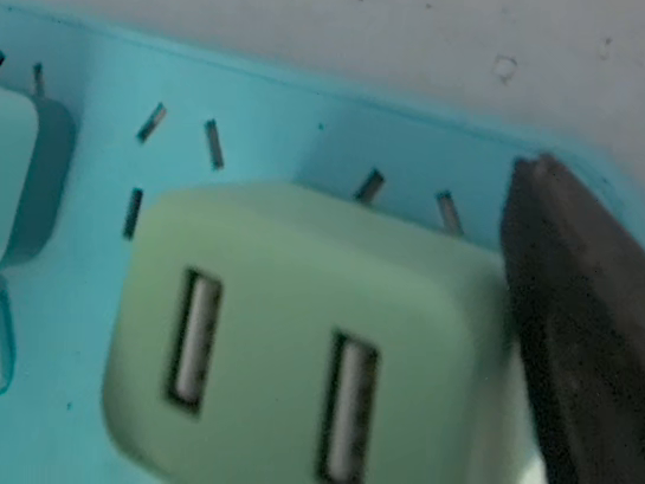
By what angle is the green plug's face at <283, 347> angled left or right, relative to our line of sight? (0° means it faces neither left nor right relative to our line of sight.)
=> left by 24°
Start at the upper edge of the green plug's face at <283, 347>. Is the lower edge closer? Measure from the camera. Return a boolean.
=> false
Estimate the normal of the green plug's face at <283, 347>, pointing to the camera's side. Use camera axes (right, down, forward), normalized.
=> [-0.35, 0.10, -0.93]
